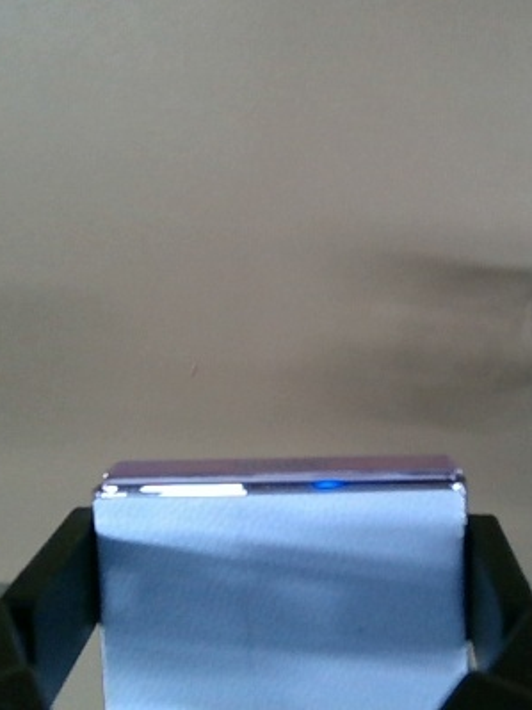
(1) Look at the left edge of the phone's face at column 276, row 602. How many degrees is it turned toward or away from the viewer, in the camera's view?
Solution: 6° away from the viewer
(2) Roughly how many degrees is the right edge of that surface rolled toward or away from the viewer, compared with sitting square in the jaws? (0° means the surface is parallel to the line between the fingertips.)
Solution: 1° toward the viewer
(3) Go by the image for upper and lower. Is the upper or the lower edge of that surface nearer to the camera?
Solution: the upper edge
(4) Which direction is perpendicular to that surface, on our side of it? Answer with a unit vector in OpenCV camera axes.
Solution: (-0.11, 0.16, -0.98)
